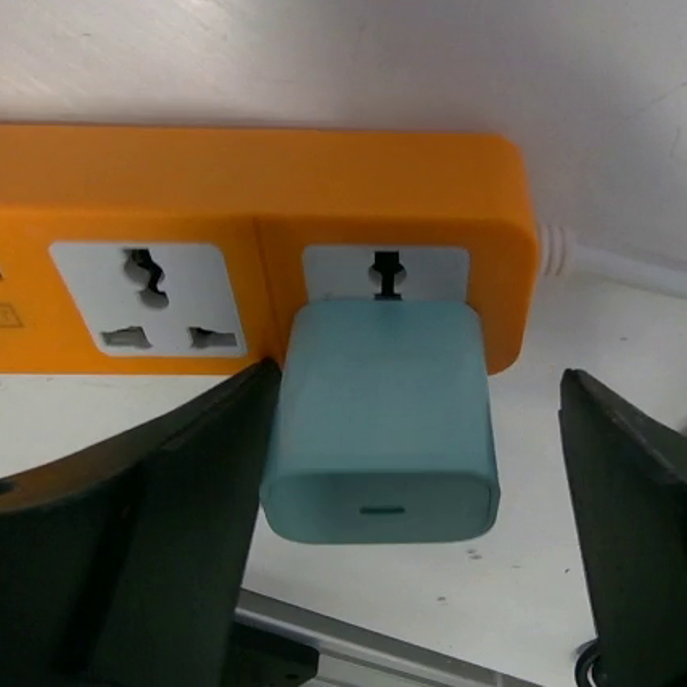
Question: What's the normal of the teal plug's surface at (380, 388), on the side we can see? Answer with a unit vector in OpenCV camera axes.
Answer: [-0.05, -0.65, -0.76]

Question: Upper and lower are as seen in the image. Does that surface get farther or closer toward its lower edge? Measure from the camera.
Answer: closer

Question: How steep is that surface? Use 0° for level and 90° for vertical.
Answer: 83 deg

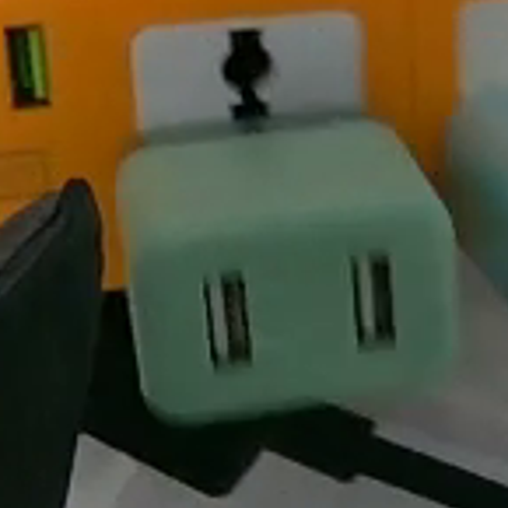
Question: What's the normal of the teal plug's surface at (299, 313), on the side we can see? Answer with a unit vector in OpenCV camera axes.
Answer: [0.12, 0.22, -0.97]

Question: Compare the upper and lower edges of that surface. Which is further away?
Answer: the lower edge

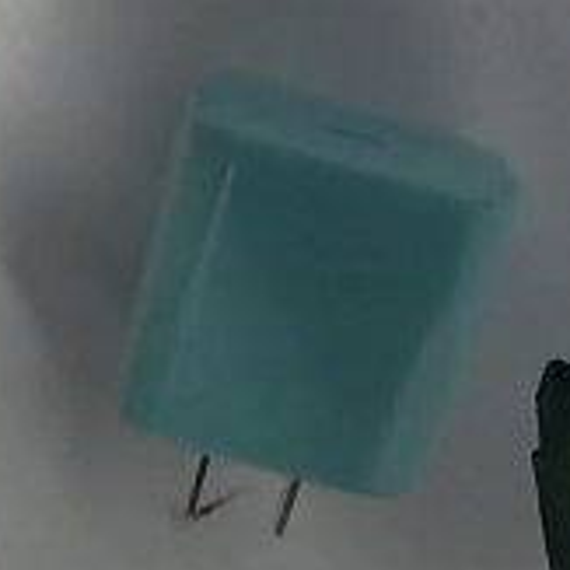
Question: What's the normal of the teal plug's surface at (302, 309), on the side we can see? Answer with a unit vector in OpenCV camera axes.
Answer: [0.00, 0.38, -0.92]

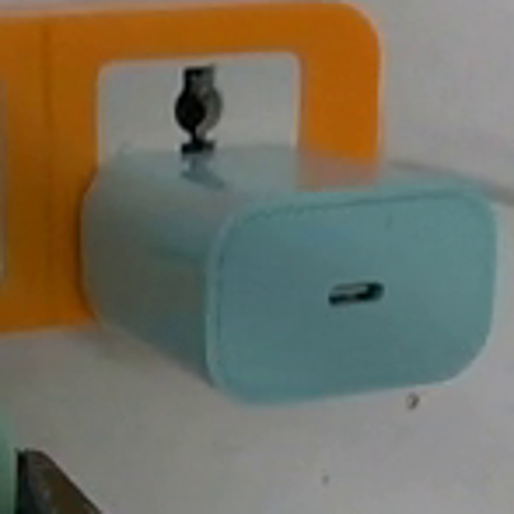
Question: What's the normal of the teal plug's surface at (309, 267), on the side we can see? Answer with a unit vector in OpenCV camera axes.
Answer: [0.47, 0.19, -0.86]

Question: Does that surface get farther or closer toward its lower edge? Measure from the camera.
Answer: farther

